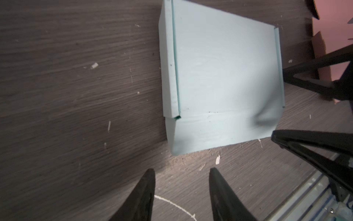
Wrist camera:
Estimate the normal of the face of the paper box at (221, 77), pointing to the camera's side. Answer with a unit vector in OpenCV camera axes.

(0.32, -0.02, -0.95)

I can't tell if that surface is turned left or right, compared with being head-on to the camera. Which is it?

Right.

